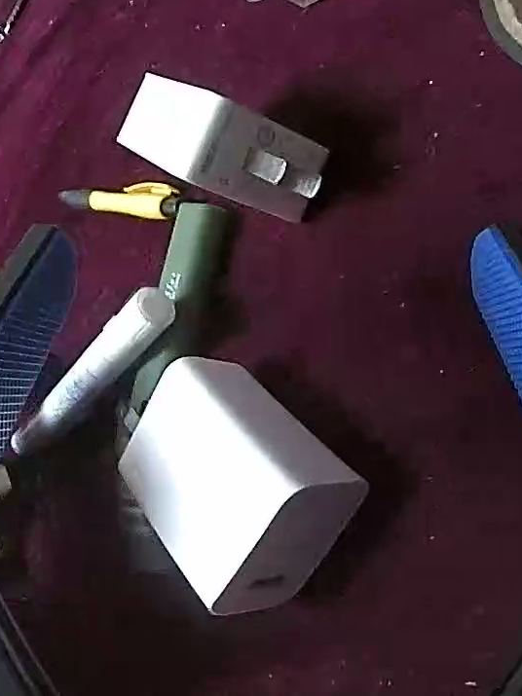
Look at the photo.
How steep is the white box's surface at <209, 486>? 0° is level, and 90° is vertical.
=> 1 degree
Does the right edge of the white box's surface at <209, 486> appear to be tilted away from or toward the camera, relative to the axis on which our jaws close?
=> toward
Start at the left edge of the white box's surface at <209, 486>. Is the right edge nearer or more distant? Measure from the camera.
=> nearer
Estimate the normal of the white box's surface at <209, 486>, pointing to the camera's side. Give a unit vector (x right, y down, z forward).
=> (-0.73, -0.11, -0.67)
